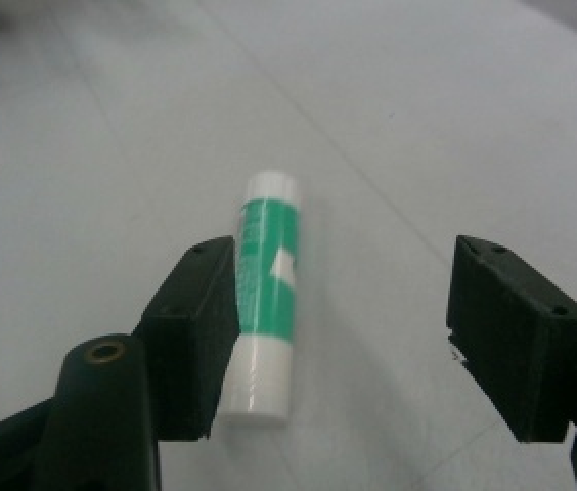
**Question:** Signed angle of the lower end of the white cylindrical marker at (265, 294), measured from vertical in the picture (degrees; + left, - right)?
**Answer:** 4

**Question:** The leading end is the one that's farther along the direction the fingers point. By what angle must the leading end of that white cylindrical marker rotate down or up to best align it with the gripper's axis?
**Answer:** Turn it 43 degrees down

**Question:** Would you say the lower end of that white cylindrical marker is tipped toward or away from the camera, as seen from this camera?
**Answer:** Toward the camera

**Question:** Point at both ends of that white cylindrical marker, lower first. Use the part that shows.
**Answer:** (256, 423) and (274, 172)

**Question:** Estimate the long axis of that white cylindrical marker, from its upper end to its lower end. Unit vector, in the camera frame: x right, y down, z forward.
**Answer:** (-0.04, 0.87, -0.49)

